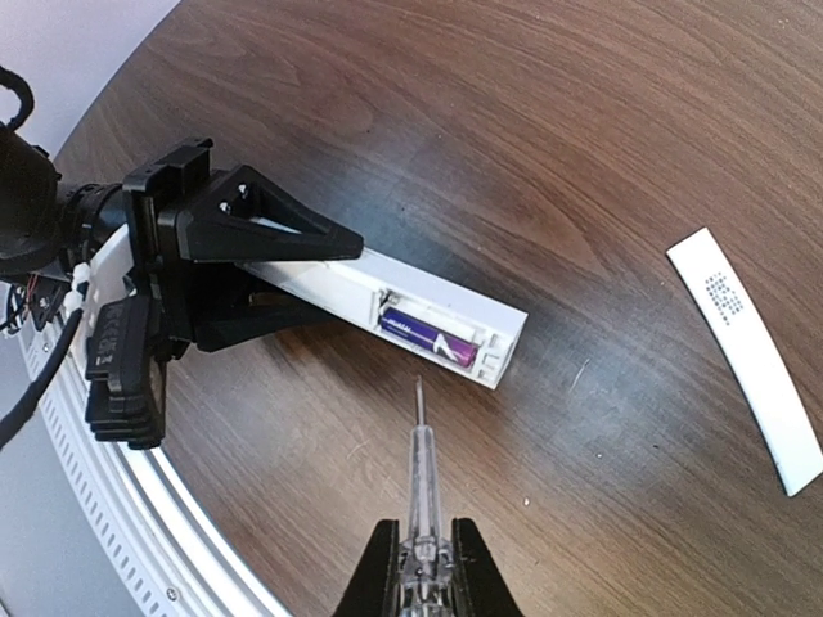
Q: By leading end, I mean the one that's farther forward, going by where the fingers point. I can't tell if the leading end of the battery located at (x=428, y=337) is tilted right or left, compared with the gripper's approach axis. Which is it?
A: left
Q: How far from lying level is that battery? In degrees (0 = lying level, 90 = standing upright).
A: 4 deg
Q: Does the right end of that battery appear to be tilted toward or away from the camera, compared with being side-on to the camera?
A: toward
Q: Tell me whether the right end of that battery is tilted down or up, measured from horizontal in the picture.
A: down
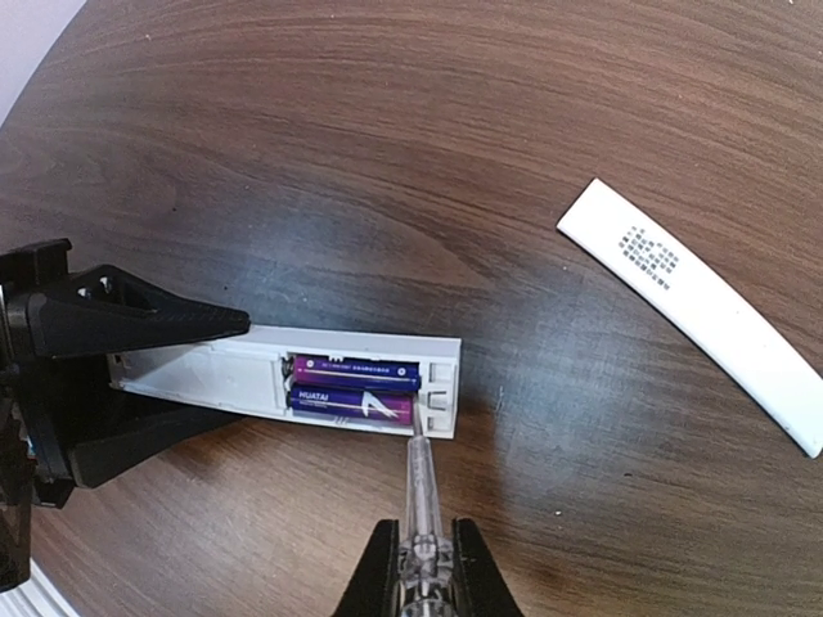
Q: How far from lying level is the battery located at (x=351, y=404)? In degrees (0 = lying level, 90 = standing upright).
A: 7 deg
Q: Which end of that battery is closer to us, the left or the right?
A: right
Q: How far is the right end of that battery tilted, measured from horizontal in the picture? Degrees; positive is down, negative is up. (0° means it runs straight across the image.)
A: 6
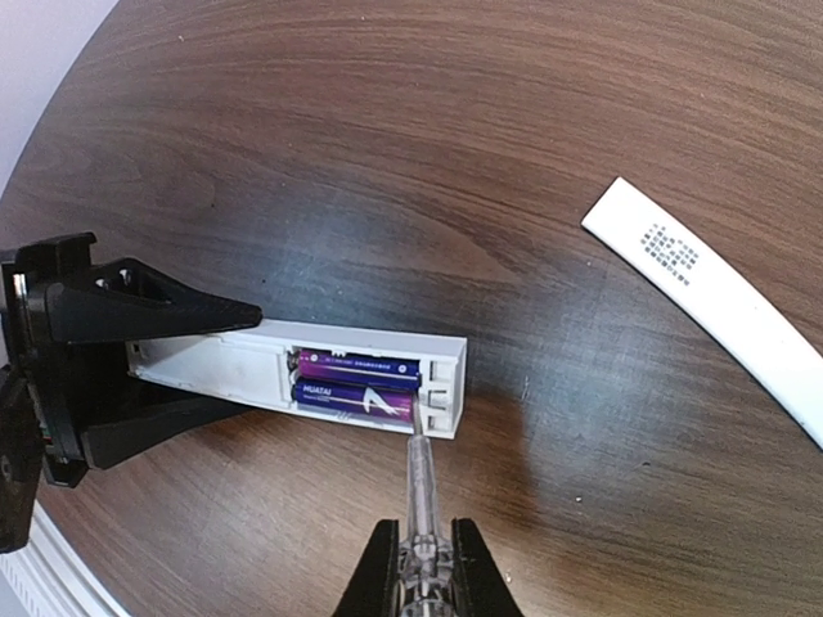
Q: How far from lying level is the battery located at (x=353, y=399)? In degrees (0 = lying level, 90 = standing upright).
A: 5 deg
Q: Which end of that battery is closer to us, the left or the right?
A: right
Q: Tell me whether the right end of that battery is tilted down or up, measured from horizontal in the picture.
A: down
